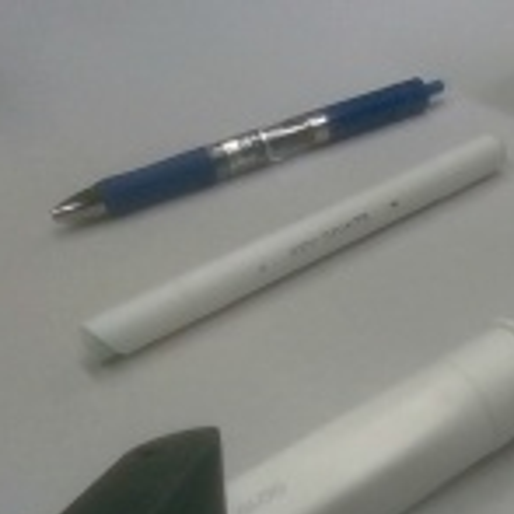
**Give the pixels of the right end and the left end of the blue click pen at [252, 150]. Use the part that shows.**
[442, 86] and [53, 217]

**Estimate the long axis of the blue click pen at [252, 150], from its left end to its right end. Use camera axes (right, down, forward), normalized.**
x=0.90, y=-0.37, z=0.25

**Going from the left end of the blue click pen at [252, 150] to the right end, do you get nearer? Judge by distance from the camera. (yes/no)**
no

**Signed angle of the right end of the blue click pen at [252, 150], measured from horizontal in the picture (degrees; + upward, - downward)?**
19

